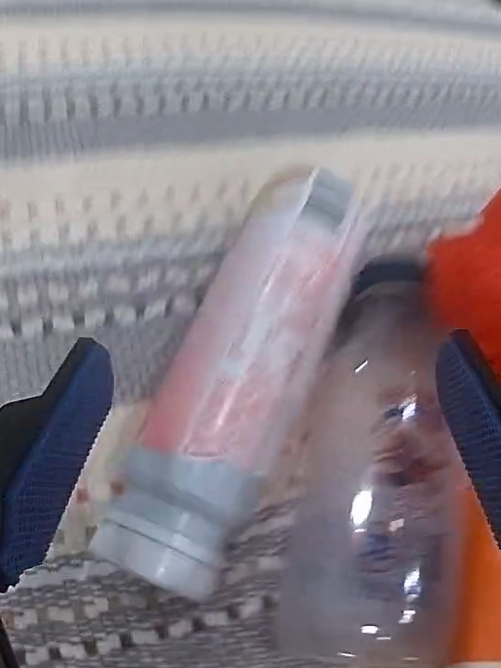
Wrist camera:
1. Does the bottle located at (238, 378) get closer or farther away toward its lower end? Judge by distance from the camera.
Closer.
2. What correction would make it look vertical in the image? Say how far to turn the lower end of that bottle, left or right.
Turn it 23° right.
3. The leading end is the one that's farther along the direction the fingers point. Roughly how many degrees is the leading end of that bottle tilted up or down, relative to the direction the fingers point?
32° up.
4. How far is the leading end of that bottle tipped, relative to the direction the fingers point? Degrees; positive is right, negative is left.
22
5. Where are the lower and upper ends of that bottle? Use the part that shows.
(149, 581) and (324, 170)
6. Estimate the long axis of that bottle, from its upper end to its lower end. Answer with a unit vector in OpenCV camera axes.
(-0.35, 0.82, -0.45)
